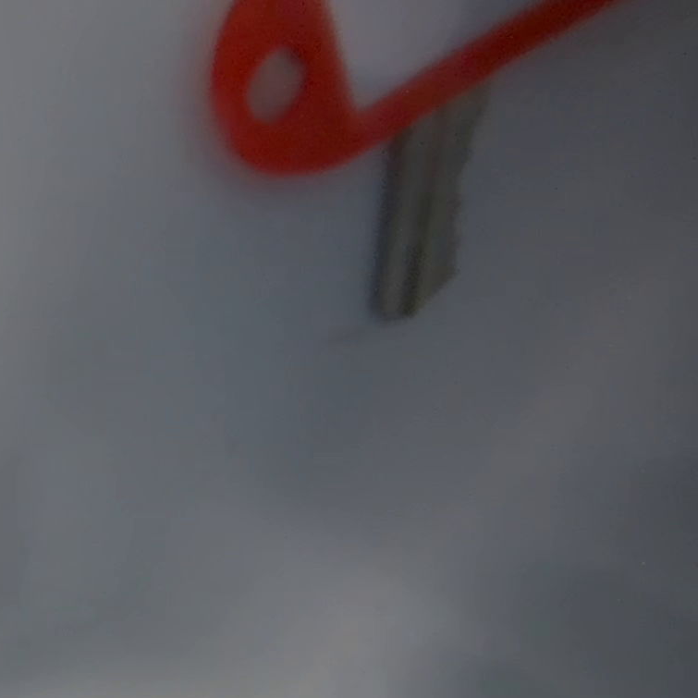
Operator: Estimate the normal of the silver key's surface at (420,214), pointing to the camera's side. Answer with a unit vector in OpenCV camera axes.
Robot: [0.55, 0.24, -0.80]
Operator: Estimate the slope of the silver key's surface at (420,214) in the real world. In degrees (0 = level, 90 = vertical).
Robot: 2 degrees
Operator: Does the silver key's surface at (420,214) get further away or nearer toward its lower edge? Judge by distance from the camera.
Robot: further away
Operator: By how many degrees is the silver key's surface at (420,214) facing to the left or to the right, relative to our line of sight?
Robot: 37 degrees right
